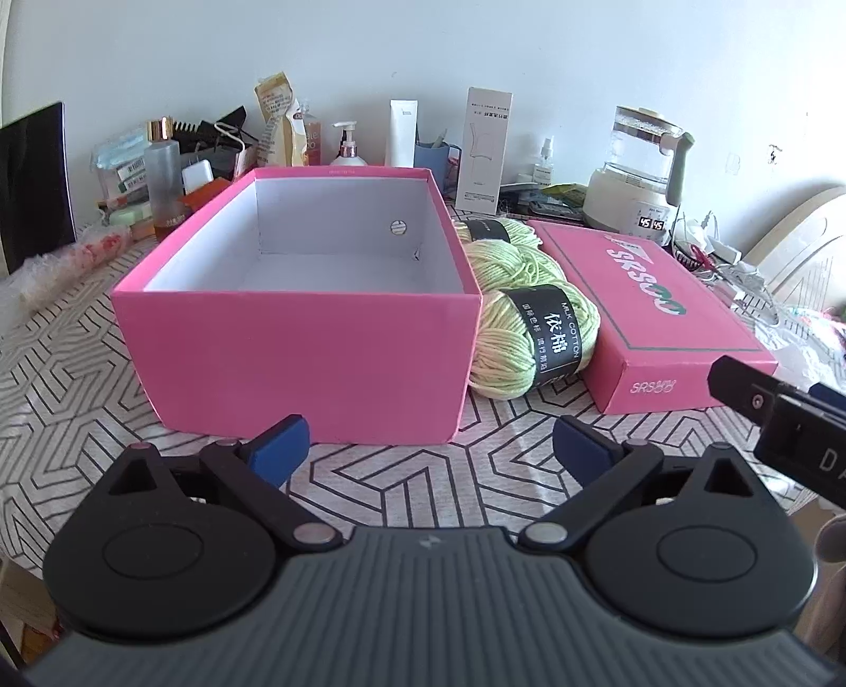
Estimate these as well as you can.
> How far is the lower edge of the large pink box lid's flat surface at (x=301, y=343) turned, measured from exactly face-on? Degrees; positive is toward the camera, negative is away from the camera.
-38
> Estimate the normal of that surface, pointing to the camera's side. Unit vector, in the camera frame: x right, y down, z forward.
x=0.07, y=0.60, z=-0.79
